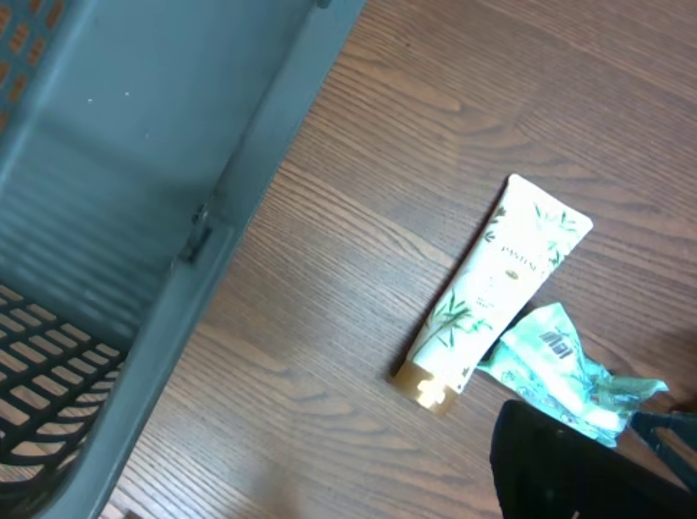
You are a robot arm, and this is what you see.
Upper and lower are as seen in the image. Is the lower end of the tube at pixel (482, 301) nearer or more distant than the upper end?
nearer

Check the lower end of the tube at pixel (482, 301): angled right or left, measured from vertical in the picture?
left

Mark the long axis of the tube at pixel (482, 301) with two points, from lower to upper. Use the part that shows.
(412, 399) and (558, 192)

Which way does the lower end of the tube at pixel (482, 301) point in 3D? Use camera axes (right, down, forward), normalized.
[-0.58, 0.78, -0.24]

